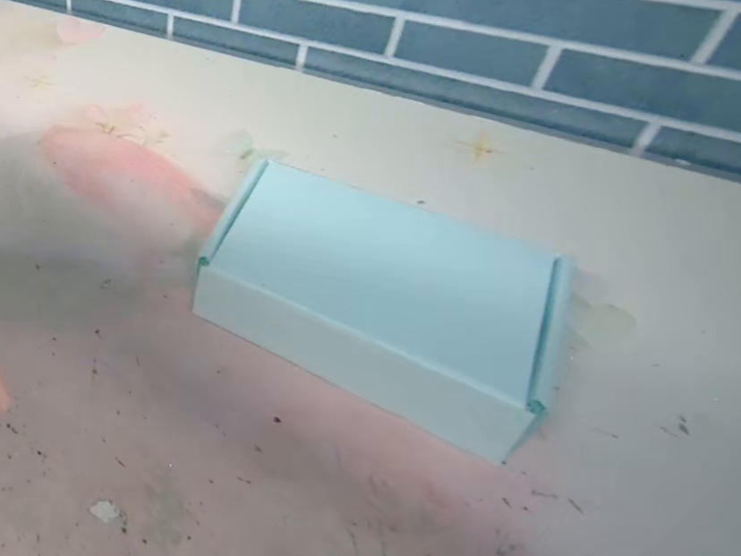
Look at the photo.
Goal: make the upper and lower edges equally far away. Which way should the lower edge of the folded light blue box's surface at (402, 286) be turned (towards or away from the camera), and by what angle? turn it away from the camera by 42 degrees
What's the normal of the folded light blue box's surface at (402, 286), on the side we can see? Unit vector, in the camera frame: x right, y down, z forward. x=0.25, y=-0.64, z=-0.72
